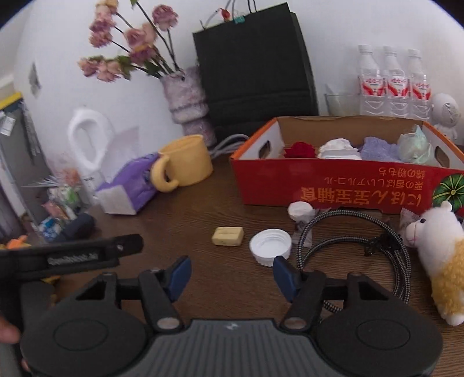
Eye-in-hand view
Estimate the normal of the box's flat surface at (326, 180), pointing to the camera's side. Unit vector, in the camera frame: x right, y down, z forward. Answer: x=-0.41, y=0.56, z=-0.71
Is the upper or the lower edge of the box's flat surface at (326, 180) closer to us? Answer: the upper edge
